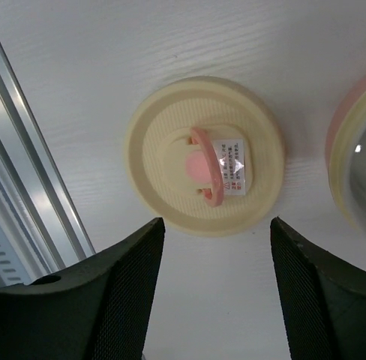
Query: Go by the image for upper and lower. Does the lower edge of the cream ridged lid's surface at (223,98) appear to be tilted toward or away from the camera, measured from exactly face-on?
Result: away from the camera
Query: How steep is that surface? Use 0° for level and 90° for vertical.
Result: 2°
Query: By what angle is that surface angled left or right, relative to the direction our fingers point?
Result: left by 15°
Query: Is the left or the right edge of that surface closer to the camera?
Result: the right edge
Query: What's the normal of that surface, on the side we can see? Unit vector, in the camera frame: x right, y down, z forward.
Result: (-0.34, 0.41, -0.85)
